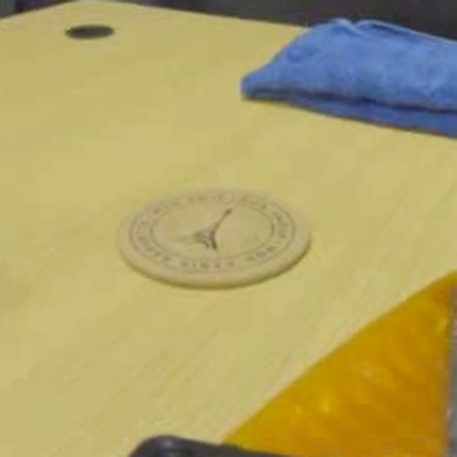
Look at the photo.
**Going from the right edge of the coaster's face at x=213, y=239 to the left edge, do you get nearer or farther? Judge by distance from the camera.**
farther

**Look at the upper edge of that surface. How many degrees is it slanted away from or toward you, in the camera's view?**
away from me by 59 degrees

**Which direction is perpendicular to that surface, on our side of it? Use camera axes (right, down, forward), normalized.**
x=-0.10, y=-0.86, z=-0.50

